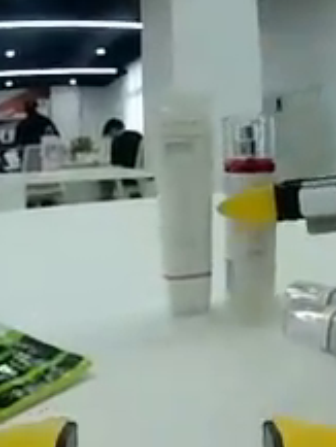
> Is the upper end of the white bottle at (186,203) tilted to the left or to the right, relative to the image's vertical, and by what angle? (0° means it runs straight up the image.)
to the left by 1 deg
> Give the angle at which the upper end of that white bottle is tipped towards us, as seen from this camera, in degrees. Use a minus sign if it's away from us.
7
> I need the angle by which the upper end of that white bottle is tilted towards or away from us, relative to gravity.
away from us by 1 deg
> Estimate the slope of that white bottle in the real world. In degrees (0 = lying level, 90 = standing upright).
89 deg
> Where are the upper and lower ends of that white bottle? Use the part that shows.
(183,93) and (188,314)
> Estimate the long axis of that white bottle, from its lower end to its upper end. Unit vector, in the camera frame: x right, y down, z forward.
x=-0.03, y=-0.99, z=-0.15
